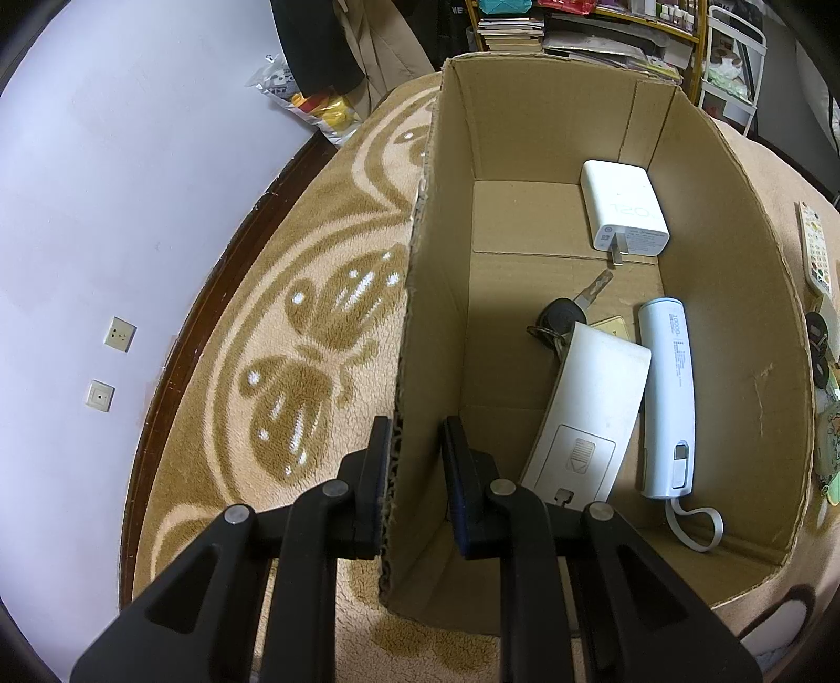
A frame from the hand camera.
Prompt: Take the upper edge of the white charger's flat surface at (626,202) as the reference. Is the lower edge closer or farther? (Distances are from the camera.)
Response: closer

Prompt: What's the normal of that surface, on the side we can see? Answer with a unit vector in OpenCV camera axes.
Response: [-0.25, -0.33, -0.91]

